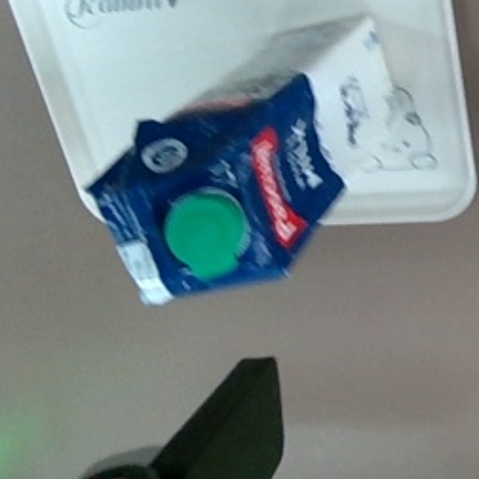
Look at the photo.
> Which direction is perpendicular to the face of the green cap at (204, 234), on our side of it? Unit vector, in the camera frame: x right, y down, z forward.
[-0.23, 0.25, -0.94]
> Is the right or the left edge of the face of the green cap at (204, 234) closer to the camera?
right
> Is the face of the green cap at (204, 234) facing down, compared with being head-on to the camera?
yes
